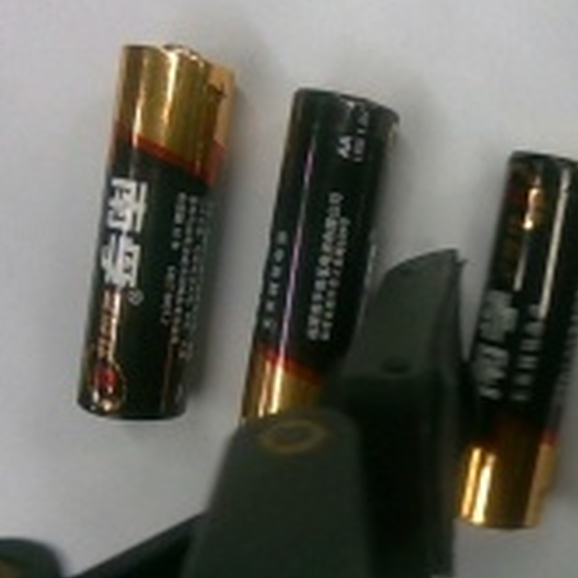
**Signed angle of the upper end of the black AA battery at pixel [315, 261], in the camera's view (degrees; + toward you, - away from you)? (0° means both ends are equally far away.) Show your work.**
Ends: upper [351, 96]; lower [279, 424]
Axis, lower to upper (right, down, forward): x=0.21, y=-0.97, z=-0.15
Result: 6

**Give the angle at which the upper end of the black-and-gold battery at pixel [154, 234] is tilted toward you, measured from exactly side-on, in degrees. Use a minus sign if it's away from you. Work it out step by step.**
Ends: upper [187, 49]; lower [122, 416]
Axis, lower to upper (right, down, forward): x=0.19, y=-0.98, z=-0.09
Result: 3

